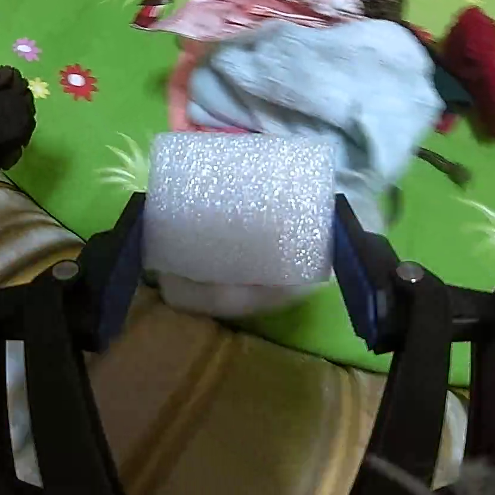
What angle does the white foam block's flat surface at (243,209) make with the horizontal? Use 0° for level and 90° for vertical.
16°

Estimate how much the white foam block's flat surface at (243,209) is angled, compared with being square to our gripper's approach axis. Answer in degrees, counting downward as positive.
-34

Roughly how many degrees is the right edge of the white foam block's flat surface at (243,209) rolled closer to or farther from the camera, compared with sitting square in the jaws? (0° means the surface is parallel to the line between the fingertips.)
2° closer

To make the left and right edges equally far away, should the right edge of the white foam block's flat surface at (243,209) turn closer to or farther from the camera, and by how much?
Turn it 1° farther from the camera

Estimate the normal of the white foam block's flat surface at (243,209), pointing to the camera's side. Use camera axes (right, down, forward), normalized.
x=0.00, y=0.05, z=-1.00

